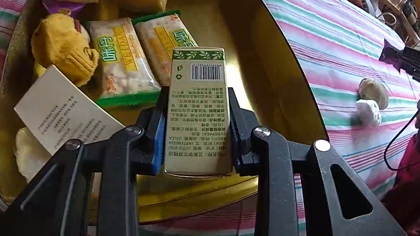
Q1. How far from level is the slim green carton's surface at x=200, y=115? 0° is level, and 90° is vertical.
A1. 19°

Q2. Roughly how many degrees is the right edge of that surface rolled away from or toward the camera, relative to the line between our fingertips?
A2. 6° toward

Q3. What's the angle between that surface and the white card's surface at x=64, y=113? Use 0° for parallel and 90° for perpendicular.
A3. 15°

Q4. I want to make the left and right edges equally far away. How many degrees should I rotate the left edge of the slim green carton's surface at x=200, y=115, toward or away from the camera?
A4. Turn it 4° toward the camera

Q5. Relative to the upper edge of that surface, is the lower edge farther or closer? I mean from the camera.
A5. Closer

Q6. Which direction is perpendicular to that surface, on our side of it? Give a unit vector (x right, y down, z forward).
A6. x=-0.02, y=-0.29, z=-0.96

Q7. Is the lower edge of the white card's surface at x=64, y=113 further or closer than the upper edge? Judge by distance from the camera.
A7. Closer

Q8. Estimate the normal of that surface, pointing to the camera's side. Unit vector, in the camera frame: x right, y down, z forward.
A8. x=0.24, y=-0.26, z=-0.94

